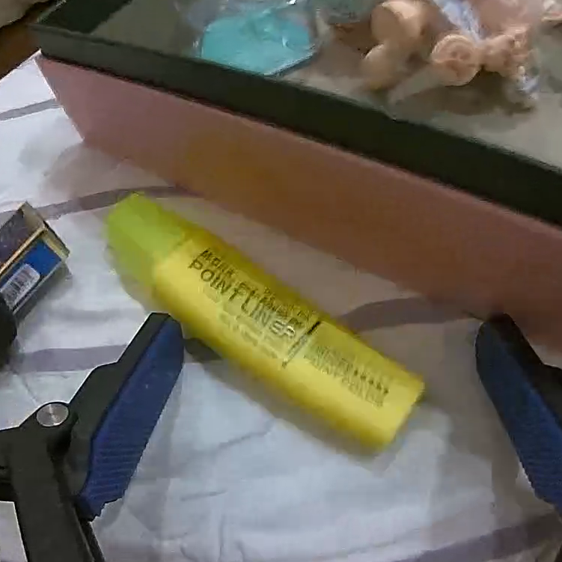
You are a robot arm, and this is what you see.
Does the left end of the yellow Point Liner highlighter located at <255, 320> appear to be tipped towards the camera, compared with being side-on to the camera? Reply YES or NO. NO
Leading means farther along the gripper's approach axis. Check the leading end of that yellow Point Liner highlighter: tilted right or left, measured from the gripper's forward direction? left
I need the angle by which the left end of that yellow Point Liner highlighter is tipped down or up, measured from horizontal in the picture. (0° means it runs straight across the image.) 37 degrees up
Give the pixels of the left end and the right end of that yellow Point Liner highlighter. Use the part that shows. <115, 206> and <403, 423>
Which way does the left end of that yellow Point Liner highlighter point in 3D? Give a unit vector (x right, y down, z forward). x=-0.77, y=-0.53, z=0.36
